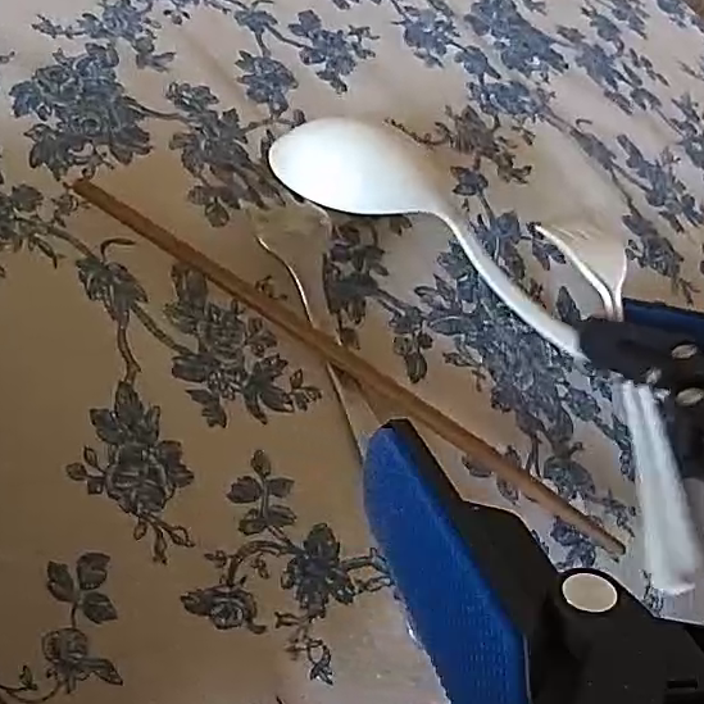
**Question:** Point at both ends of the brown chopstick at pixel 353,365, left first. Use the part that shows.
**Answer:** 75,179 and 625,551

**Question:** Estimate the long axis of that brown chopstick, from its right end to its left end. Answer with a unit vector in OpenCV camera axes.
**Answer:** (-0.83, -0.56, -0.01)

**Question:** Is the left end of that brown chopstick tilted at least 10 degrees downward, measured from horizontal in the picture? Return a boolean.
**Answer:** False

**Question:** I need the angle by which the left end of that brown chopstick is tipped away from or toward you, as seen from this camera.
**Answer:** Toward by 1 degree

